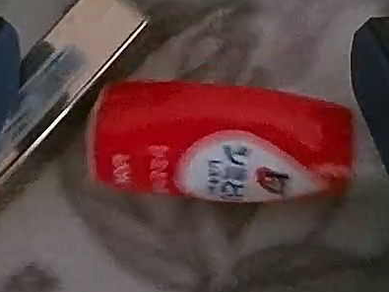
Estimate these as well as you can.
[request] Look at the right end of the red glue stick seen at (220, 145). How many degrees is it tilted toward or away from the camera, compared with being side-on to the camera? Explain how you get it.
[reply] Ends: right (353, 148); left (87, 134)
Axis, left to right (right, down, forward): x=0.99, y=0.07, z=-0.10
Result: Toward the camera by 3°
